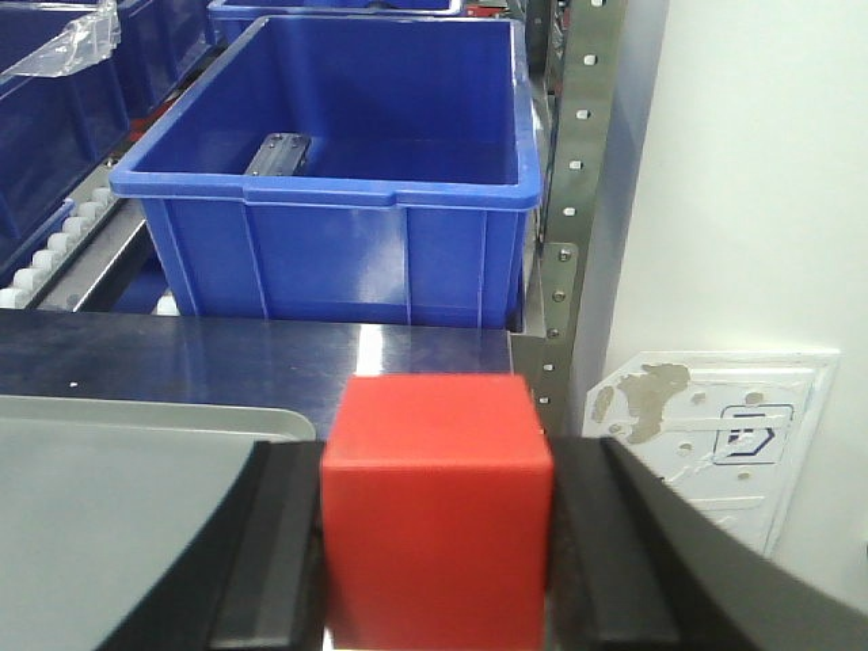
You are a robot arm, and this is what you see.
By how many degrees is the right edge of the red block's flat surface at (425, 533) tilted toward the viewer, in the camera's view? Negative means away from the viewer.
-9
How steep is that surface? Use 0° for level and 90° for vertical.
80°
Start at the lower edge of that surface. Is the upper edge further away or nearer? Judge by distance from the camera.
nearer
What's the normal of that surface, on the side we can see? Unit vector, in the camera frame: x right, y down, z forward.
(0.13, 0.38, -0.91)
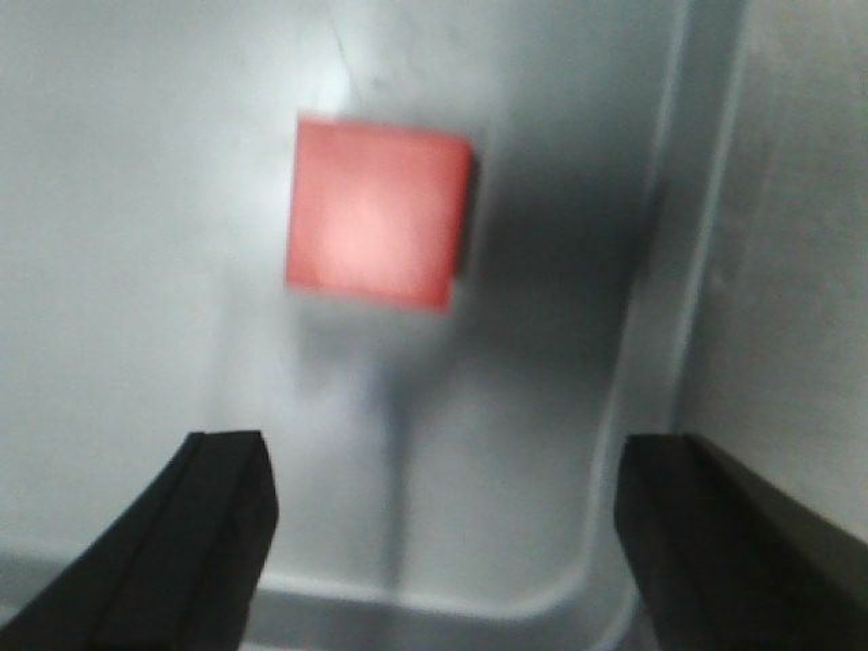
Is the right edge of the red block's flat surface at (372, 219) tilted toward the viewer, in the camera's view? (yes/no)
yes
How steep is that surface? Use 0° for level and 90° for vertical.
4°
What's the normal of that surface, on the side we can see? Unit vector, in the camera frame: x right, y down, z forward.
(-0.10, 0.24, -0.97)
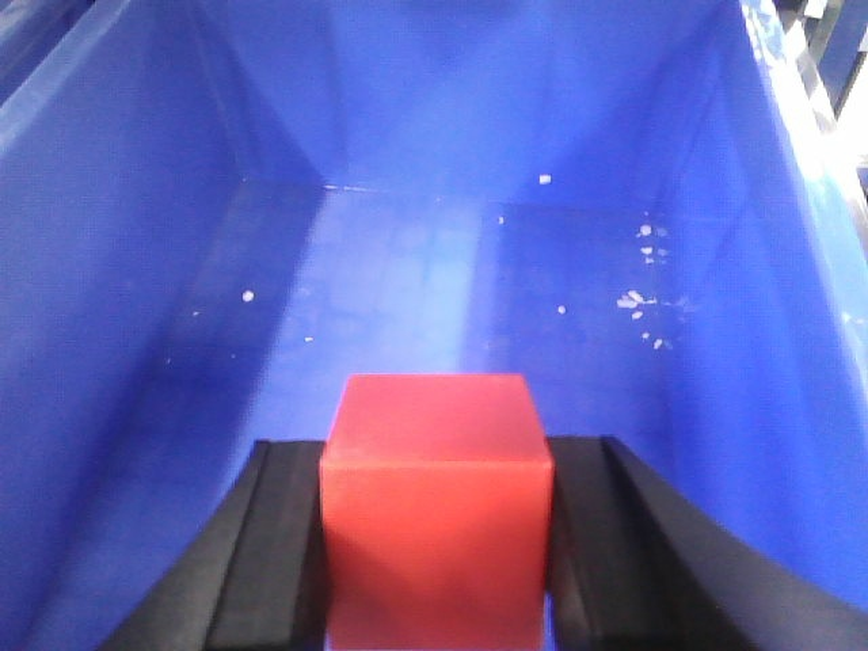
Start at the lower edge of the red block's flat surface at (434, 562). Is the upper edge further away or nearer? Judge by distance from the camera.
nearer
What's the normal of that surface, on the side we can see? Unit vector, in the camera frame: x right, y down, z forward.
(0.02, 0.38, -0.93)
